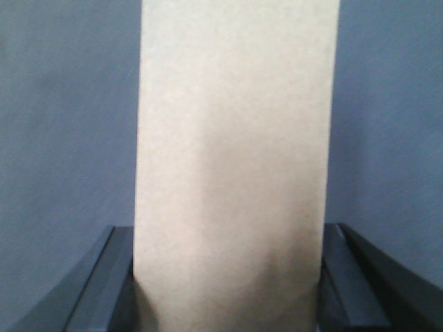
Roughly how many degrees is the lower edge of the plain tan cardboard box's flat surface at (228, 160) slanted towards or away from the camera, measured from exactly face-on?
3° away.
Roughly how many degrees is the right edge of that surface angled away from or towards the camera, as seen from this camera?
1° away.
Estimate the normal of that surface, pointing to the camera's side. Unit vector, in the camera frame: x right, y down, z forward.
x=0.00, y=0.08, z=-1.00
